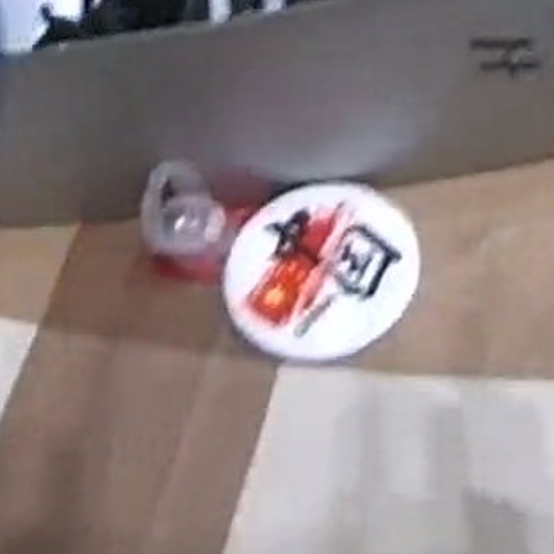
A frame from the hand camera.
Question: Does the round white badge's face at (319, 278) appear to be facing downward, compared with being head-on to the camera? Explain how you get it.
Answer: Normal (right, down, forward): [-0.30, -0.36, -0.88]
Result: no

